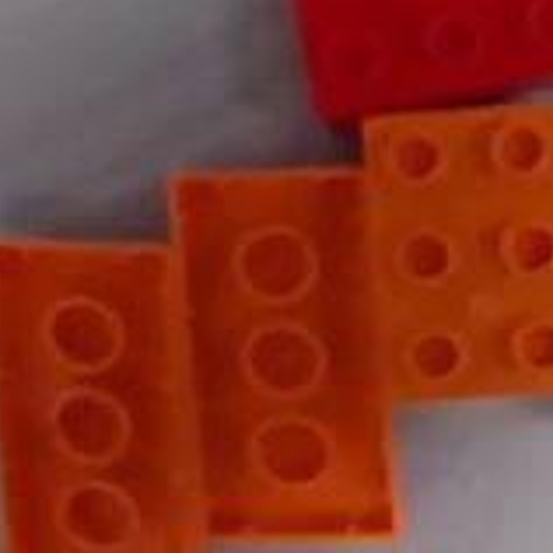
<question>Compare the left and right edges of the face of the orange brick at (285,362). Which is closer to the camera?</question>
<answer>the right edge</answer>
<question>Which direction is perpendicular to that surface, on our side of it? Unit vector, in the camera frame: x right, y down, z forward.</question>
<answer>x=-0.18, y=-0.02, z=-0.98</answer>
